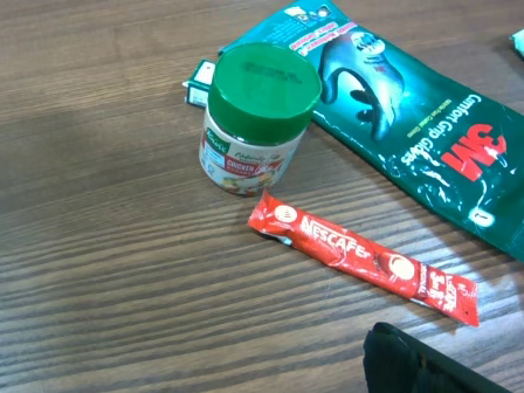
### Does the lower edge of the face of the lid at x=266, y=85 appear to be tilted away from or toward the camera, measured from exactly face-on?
Toward.

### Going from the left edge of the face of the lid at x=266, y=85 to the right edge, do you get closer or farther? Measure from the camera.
Farther.

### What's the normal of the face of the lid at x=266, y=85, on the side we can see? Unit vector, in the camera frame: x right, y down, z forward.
x=0.22, y=-0.49, z=-0.84

